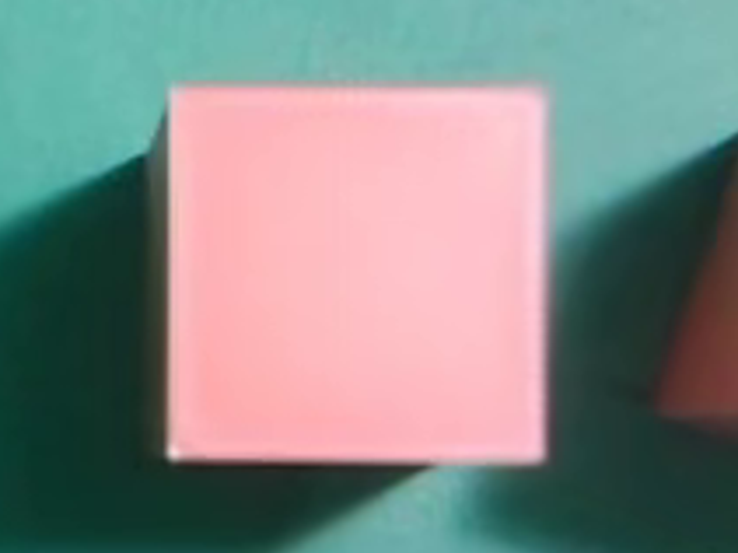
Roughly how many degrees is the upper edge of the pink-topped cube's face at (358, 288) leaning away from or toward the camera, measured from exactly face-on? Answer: Away by 3°.
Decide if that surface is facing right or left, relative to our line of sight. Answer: Right.
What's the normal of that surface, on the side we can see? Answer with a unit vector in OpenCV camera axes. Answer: x=0.16, y=-0.06, z=-0.99
